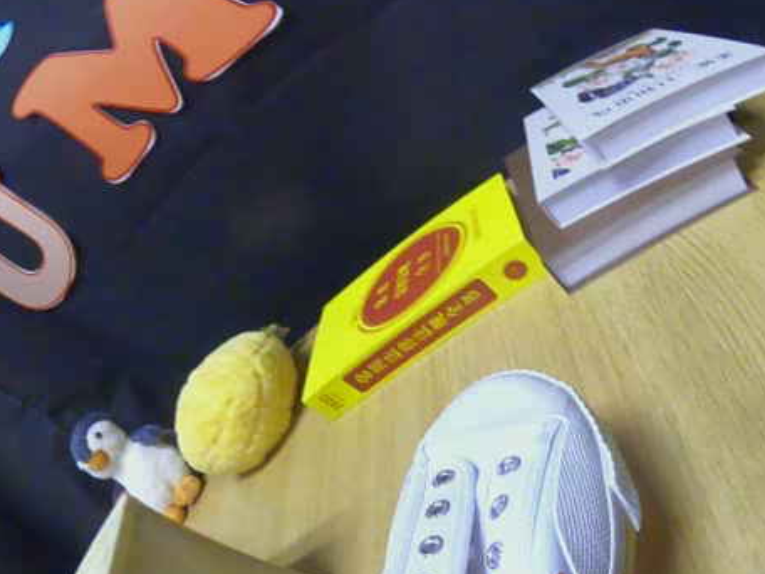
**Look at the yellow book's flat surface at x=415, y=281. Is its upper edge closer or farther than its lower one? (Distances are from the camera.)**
Farther.

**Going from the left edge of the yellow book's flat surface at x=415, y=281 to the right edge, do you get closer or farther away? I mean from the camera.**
Closer.

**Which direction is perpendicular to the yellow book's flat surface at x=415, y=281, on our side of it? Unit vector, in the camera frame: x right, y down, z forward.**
x=-0.72, y=-0.61, z=-0.32

